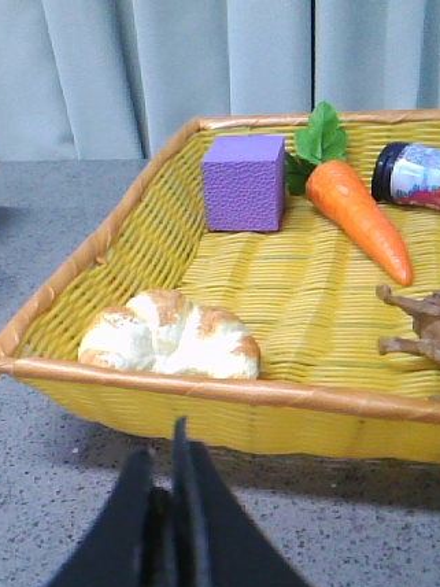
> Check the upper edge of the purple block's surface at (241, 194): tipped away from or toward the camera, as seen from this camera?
toward
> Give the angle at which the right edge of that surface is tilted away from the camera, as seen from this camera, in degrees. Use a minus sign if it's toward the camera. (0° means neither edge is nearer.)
-9
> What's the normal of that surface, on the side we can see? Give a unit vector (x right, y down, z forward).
[-0.17, 0.54, -0.82]
